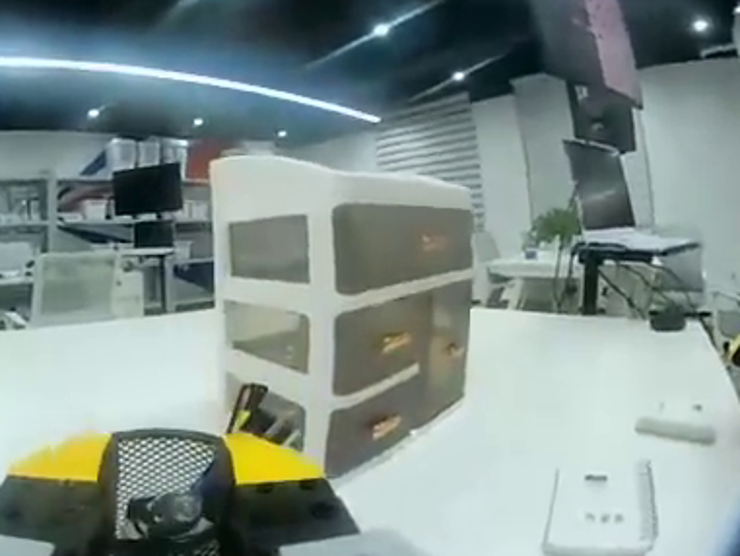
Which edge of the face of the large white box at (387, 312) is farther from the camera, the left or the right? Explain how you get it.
Normal (right, down, forward): (0.78, 0.05, -0.62)
Result: Right.
